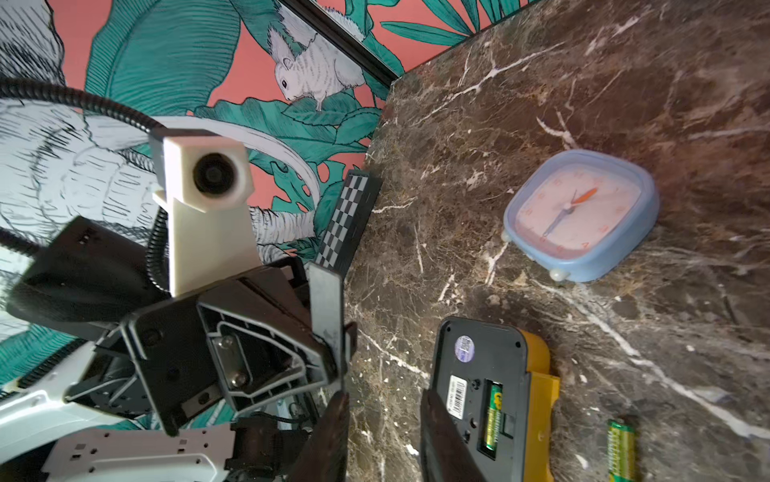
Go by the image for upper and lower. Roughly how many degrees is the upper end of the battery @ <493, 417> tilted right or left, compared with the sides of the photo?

Right by 5 deg.

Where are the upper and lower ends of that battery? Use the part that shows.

<496, 382> and <490, 455>

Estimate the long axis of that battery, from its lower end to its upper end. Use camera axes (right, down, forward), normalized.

(0.21, -0.93, 0.29)

